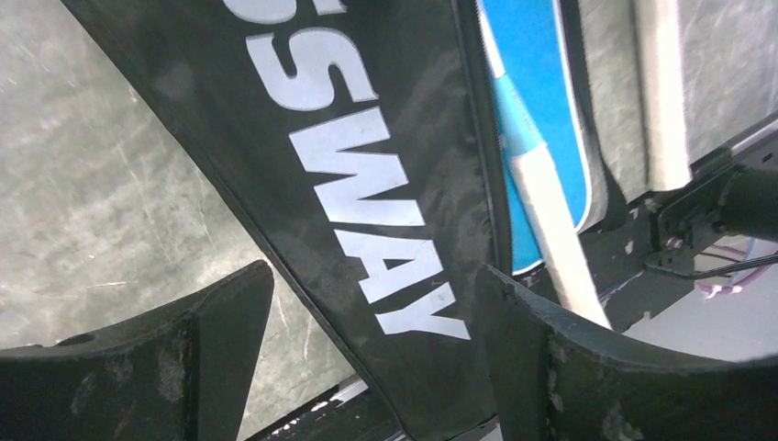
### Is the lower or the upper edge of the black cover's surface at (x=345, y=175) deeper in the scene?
the lower edge

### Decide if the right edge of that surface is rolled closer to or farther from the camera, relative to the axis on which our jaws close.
farther from the camera

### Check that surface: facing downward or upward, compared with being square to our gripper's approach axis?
upward

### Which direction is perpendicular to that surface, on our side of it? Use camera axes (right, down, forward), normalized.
[0.22, 0.29, -0.93]

